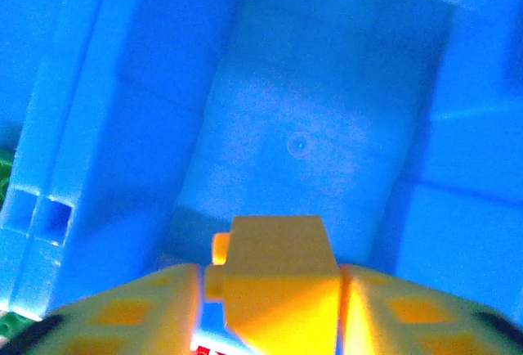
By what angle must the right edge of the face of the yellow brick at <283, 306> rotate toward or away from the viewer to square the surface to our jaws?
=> Turn it away from the viewer by 1 degree.
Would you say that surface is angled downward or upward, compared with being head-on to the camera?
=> Down.
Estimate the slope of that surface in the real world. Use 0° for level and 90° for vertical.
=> 12 degrees.
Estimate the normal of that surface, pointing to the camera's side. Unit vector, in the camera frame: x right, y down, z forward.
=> x=-0.03, y=0.31, z=-0.95
